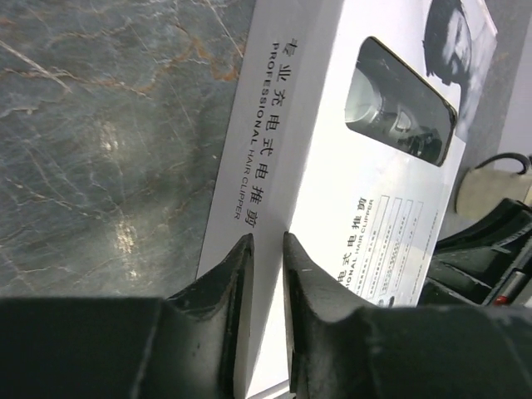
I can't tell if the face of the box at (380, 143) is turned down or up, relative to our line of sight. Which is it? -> Down
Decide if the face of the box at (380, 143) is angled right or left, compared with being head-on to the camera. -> Right
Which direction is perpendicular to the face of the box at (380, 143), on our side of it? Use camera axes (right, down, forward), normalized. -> x=0.66, y=0.25, z=-0.71
